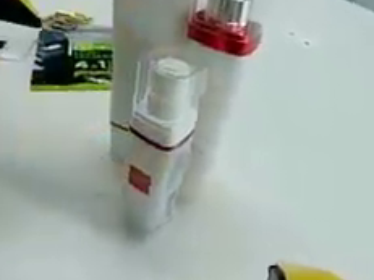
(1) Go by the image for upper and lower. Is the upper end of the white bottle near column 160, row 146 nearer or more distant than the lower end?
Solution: nearer
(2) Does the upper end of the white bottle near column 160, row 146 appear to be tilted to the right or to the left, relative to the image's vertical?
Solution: right
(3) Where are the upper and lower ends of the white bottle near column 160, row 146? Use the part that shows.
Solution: column 175, row 58 and column 142, row 234
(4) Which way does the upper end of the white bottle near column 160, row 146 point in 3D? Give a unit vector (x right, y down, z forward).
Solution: [0.19, -0.81, -0.55]
